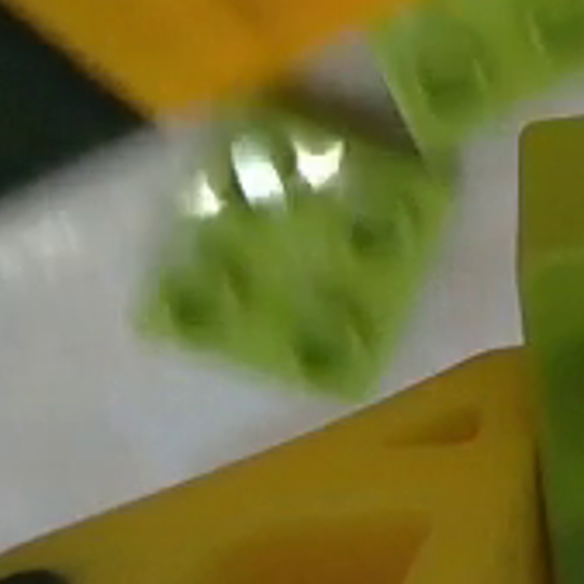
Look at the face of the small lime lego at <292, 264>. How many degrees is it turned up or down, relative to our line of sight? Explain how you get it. Normal (right, down, forward): (-0.13, 0.26, -0.96)
Result: 14 degrees down.
